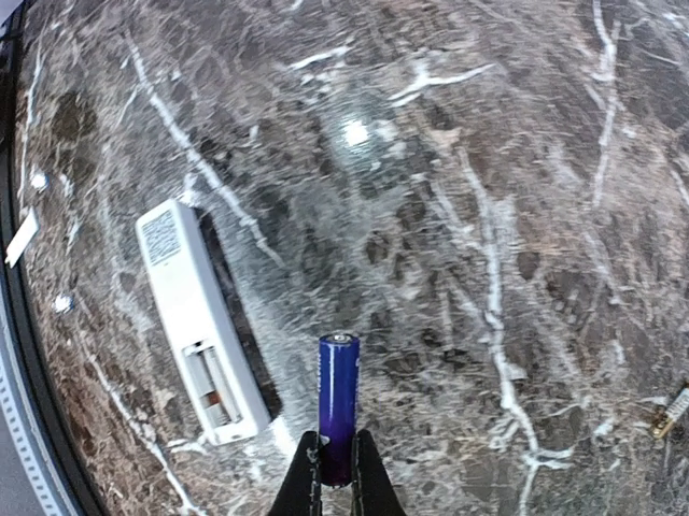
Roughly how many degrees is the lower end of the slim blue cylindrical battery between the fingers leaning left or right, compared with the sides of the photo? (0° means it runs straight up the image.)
Left by 2°
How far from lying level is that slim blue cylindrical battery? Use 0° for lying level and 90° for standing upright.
7°
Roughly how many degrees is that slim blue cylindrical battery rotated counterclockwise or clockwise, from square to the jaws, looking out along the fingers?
Clockwise by 2°
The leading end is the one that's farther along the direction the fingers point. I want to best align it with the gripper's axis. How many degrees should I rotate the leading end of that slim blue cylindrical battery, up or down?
Turn it down by 67°
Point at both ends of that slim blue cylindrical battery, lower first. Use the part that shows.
(335,485) and (340,333)
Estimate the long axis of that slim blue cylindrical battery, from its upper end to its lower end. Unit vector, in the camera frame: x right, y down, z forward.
[-0.03, 1.00, 0.04]
